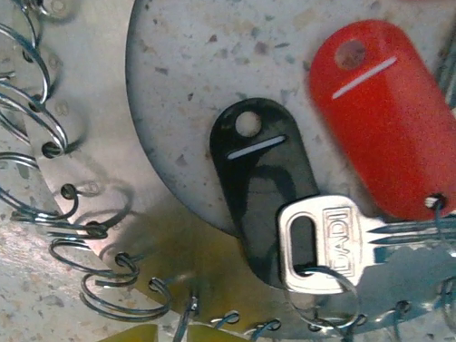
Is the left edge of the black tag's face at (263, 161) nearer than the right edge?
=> Yep.
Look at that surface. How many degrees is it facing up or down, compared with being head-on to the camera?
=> 0°.
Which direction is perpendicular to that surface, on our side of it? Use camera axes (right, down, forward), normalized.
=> (0.08, 0.02, -1.00)
